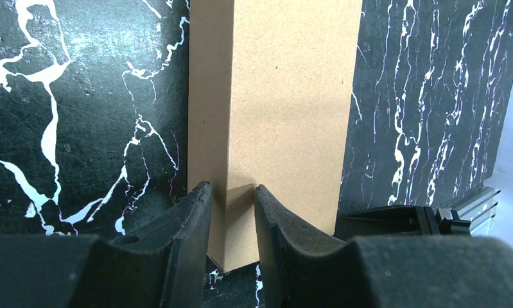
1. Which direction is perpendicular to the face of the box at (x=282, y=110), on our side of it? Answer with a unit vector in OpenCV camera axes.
[0.59, 0.20, -0.78]
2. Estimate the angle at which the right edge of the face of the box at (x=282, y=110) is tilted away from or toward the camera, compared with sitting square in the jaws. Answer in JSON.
{"direction": "away", "degrees": 32}
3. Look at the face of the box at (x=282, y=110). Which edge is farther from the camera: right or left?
The right edge
